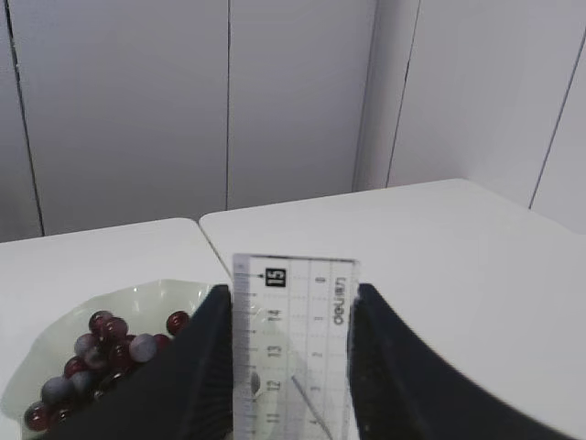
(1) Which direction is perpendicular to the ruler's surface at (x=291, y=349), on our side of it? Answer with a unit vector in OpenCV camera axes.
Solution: [-0.05, 0.28, -0.96]
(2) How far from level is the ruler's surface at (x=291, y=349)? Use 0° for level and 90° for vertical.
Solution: 80°.
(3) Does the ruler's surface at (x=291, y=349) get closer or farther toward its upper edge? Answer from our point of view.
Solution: Closer.
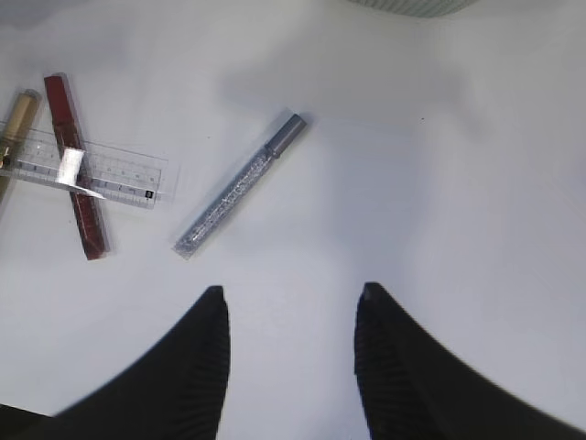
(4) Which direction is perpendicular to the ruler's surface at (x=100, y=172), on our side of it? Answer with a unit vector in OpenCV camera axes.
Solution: [0.00, 0.09, -1.00]
